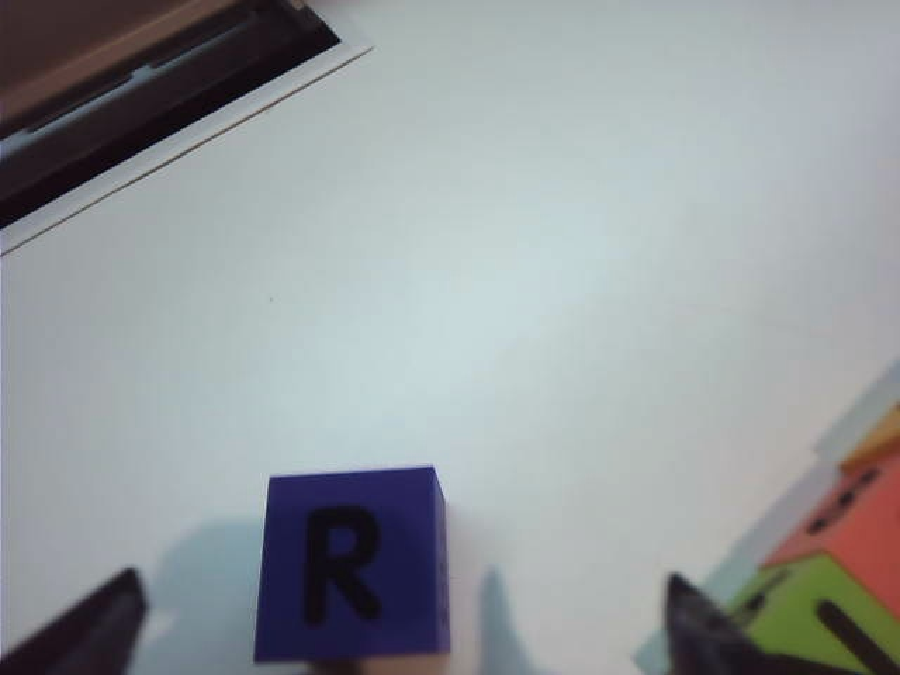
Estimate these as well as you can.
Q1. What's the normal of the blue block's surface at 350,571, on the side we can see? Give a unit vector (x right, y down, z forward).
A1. x=-0.04, y=-0.40, z=-0.91

